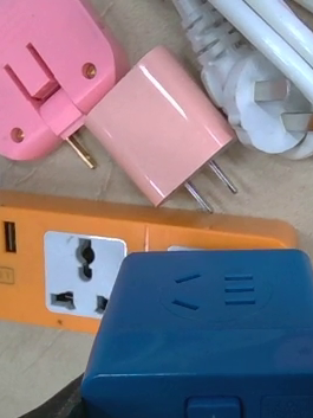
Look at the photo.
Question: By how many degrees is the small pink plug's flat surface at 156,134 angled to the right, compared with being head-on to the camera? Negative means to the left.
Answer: -16

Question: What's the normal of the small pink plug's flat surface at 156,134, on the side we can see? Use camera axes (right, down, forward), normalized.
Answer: x=-0.27, y=0.15, z=-0.95

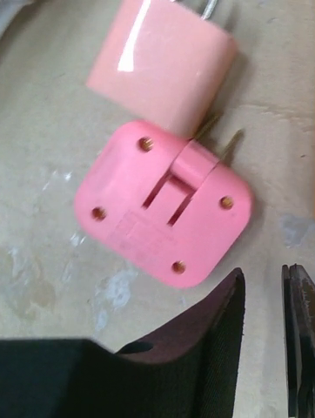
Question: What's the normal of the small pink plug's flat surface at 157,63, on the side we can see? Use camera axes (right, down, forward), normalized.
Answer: x=-0.28, y=0.23, z=-0.93

